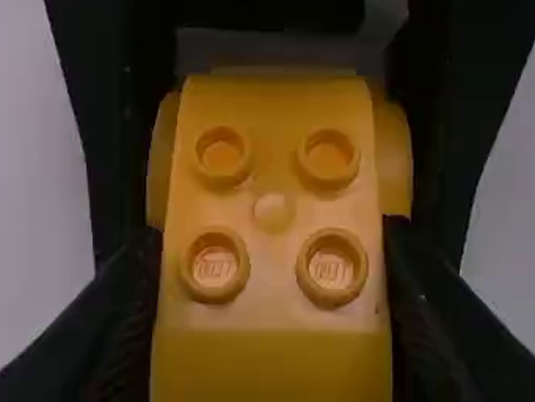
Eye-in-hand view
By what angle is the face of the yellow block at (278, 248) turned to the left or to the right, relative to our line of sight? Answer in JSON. {"direction": "none", "degrees": 0}
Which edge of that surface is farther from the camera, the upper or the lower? the upper edge
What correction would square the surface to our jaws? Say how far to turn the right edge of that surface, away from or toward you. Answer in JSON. {"turn": "none", "degrees": 0}
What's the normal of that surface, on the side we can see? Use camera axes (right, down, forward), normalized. x=-0.02, y=-0.32, z=-0.95
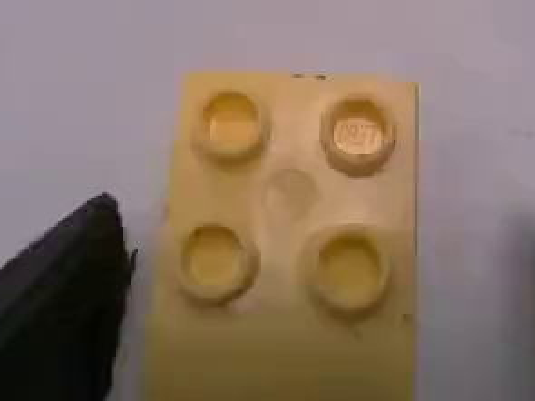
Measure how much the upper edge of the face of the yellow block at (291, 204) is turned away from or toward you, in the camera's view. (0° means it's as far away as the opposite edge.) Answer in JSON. {"direction": "away", "degrees": 2}
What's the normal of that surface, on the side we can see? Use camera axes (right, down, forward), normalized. x=-0.16, y=-0.04, z=-0.99
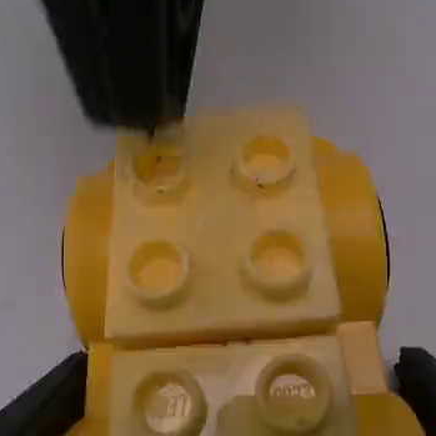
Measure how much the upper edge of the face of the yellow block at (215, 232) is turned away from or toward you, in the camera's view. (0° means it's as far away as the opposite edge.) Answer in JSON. {"direction": "away", "degrees": 22}
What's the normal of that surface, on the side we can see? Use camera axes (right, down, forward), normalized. x=-0.09, y=-0.41, z=-0.91
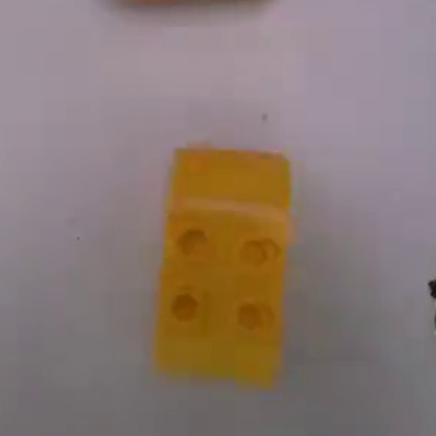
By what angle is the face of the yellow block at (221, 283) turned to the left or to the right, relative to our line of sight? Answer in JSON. {"direction": "right", "degrees": 1}
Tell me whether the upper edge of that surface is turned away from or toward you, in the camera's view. toward
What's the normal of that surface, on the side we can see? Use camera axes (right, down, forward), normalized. x=0.01, y=0.21, z=-0.98
